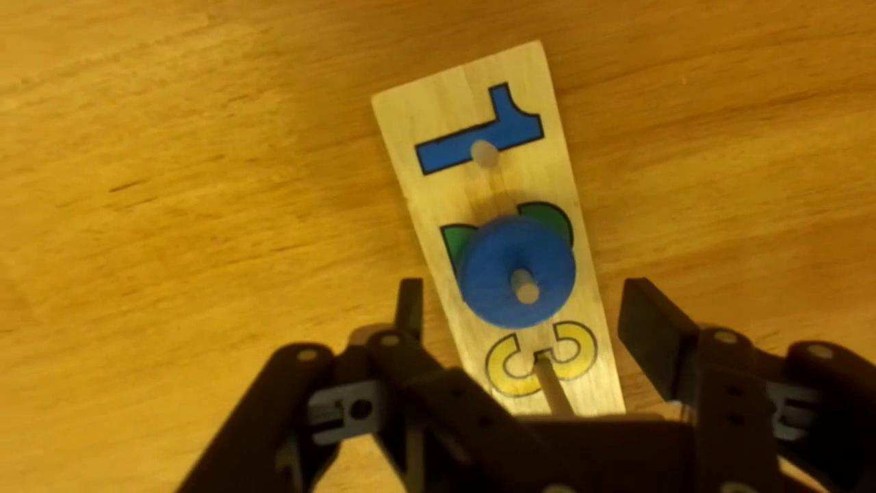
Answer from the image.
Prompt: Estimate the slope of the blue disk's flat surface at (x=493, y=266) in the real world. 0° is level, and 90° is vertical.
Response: 3 degrees

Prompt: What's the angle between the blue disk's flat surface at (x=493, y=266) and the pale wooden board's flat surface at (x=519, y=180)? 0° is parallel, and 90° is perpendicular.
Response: 2 degrees

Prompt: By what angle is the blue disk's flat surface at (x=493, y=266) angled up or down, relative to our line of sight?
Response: 19 degrees down

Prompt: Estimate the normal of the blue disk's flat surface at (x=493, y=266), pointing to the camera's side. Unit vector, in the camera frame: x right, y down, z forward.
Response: [0.02, 0.29, -0.96]

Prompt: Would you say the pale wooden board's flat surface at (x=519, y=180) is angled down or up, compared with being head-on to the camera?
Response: down

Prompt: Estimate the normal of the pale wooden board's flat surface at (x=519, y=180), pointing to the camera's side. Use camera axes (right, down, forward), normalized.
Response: [0.06, 0.30, -0.95]

